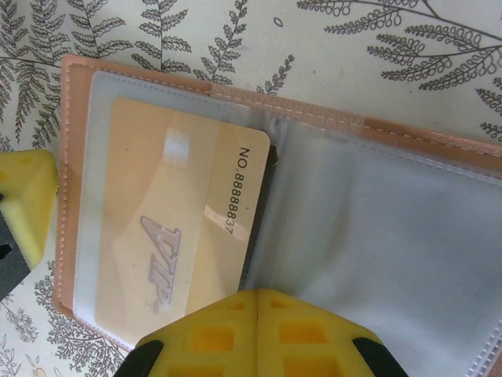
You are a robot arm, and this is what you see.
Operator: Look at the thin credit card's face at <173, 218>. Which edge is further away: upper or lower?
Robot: The lower edge
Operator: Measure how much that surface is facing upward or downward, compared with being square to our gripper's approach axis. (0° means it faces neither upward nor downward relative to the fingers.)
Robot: Upward by 16°
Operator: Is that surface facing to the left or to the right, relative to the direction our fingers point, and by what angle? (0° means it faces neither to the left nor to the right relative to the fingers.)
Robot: To the left by 24°
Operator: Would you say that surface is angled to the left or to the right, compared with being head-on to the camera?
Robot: To the left
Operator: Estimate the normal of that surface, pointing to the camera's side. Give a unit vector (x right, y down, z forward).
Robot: x=-0.40, y=0.15, z=-0.91
